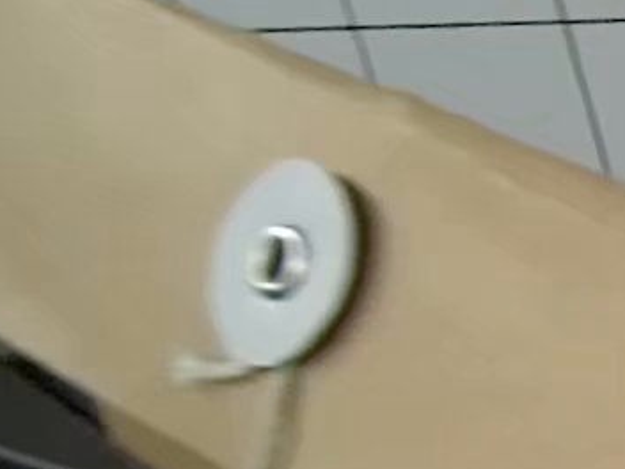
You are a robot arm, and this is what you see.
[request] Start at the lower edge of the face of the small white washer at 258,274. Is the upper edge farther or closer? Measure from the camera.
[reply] Farther
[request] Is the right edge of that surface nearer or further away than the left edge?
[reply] Nearer
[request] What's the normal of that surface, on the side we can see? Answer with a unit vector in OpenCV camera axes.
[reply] [-0.81, -0.33, -0.48]
